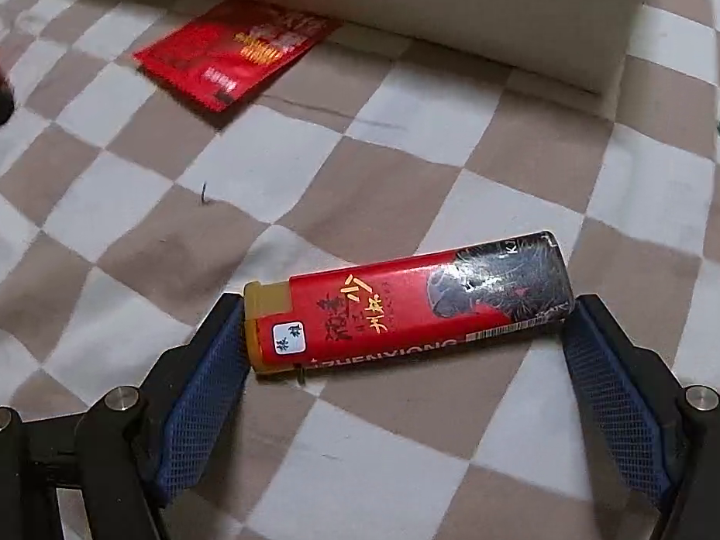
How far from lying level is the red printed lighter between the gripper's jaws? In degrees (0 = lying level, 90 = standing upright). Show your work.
Ends: right <565, 265>; left <244, 341>
Axis, left to right (right, down, forward): [0.97, -0.22, -0.04]
Up: [-0.10, -0.39, -0.91]
Result: 1°
